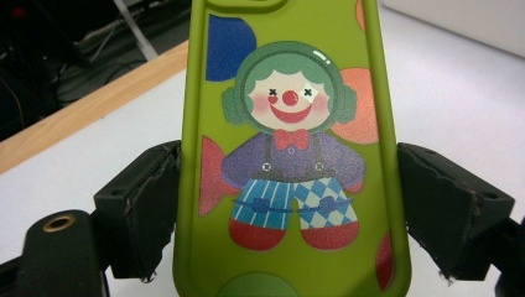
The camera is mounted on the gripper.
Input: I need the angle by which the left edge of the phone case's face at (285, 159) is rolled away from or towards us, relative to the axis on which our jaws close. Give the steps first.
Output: Normal (right, down, forward): [0.01, -0.23, -0.97]
Line between the fingertips: [1.00, 0.00, 0.00]
Result: 1 degree towards
